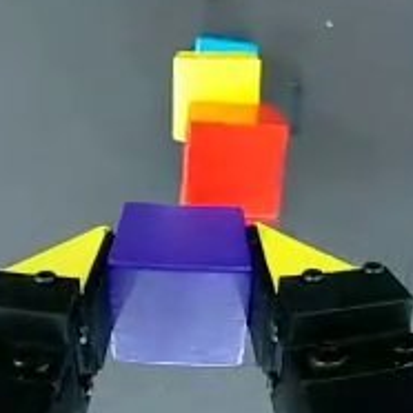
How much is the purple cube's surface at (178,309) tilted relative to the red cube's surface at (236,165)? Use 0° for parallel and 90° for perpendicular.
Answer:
6 deg
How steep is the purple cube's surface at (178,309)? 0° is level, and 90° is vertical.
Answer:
7 deg
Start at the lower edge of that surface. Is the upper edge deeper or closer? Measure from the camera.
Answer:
closer
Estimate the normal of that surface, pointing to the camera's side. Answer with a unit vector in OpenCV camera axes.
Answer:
[-0.03, 0.49, -0.87]
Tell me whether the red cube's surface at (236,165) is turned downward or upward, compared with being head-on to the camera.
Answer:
down
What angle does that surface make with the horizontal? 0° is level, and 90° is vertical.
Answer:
2 deg
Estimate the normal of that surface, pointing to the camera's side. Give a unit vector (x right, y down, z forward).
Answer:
[-0.04, 0.40, -0.92]
